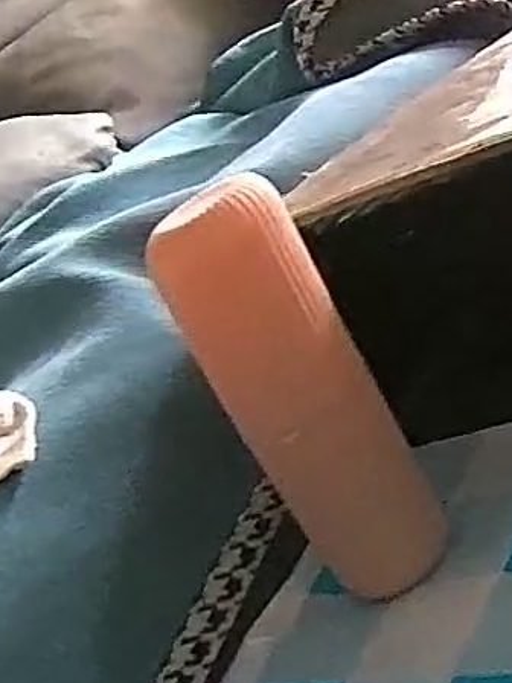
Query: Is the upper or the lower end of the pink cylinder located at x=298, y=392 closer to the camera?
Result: upper
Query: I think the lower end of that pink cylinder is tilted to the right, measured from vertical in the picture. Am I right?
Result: yes
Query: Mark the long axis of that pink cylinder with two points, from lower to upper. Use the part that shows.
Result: x=411, y=585 and x=197, y=194
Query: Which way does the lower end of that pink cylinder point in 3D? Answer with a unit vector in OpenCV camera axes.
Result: [0.49, 0.82, 0.29]
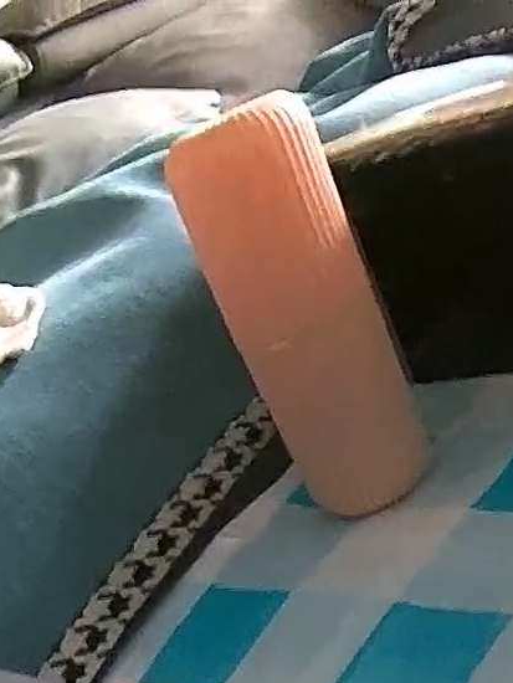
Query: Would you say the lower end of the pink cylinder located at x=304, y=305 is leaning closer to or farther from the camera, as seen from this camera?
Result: farther
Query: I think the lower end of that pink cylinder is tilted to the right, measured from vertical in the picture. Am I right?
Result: yes
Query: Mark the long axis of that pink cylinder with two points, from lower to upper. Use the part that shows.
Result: x=392, y=502 and x=227, y=111
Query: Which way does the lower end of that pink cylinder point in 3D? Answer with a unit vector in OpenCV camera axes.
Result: [0.44, 0.86, 0.26]
